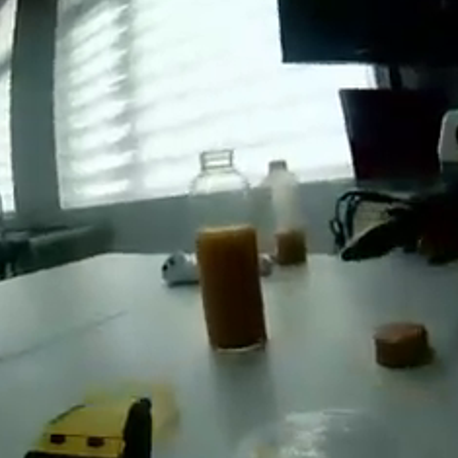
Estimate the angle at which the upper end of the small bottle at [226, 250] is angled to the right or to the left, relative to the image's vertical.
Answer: 6° to the left
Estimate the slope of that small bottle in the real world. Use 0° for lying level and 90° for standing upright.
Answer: 85°
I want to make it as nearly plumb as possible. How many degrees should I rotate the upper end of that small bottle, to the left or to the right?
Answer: Turn it 1° to the left
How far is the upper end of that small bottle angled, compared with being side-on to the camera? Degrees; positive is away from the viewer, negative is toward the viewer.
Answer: -5
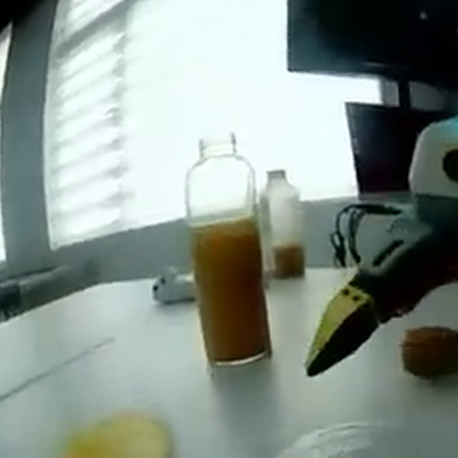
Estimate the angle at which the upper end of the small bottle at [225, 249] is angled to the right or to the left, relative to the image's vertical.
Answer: 6° to the left
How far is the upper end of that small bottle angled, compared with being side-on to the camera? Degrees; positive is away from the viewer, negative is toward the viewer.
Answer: 0
